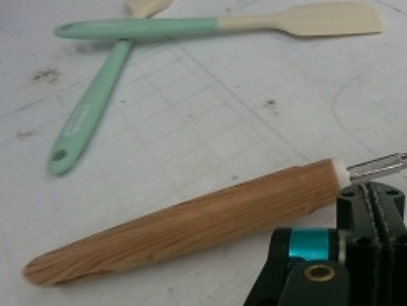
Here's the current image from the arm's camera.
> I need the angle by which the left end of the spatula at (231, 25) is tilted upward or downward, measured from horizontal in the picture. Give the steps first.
Ends: left (54, 29); right (381, 22)
Result: Downward by 1 degree.
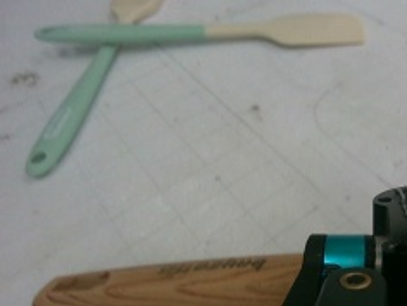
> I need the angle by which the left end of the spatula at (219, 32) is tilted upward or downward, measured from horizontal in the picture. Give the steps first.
Ends: left (36, 35); right (363, 29)
Result: Downward by 1 degree.
